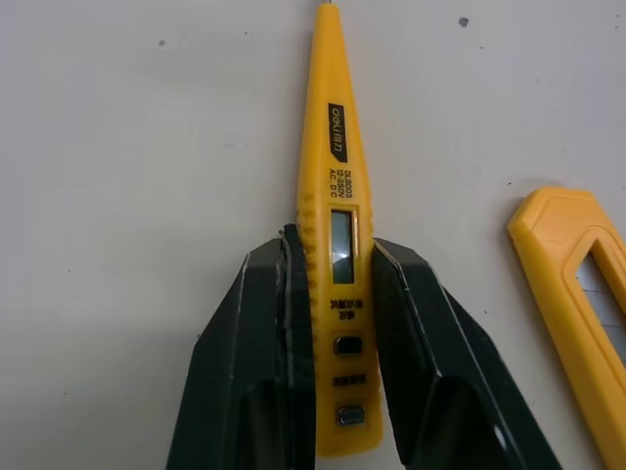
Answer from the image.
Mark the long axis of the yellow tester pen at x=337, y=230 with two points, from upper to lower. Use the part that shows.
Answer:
x=324, y=3 and x=348, y=455
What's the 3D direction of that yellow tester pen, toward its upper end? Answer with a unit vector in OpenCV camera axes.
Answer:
(-0.03, -0.95, 0.32)
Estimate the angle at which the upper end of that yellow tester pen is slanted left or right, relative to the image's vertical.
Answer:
3° left.
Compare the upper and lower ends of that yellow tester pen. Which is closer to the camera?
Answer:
The lower end.
